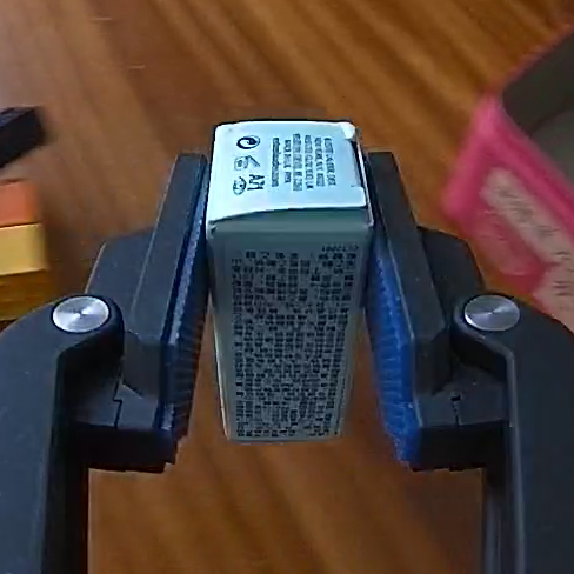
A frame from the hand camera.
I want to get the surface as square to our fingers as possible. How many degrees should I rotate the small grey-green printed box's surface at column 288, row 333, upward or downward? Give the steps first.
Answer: Normal (right, down, forward): [0.04, 0.74, -0.67]
Fingers: [-0.03, -0.63, 0.78]
Result: turn it 9° up
